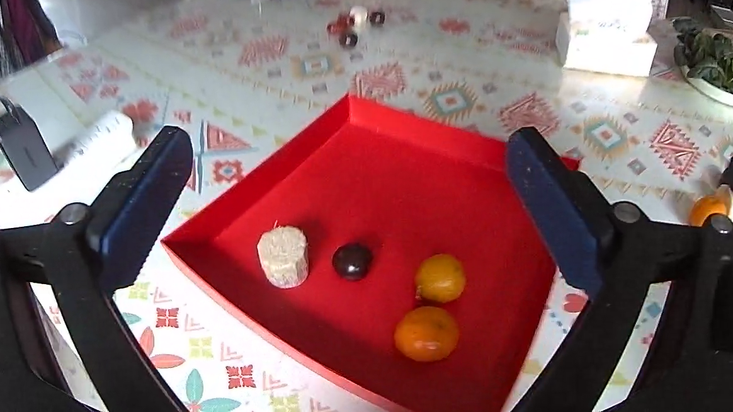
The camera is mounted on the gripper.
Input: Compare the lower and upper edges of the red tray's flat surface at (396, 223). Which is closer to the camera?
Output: the lower edge
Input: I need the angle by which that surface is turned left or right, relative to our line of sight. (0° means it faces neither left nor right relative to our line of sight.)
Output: 4 deg right
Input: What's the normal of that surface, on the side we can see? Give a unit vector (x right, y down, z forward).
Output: x=0.00, y=-0.64, z=-0.77
